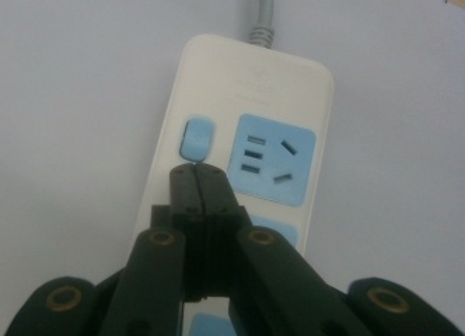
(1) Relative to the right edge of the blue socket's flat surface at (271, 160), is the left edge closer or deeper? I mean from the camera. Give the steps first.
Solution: Normal (right, down, forward): x=0.22, y=-0.14, z=-0.96
Result: Closer
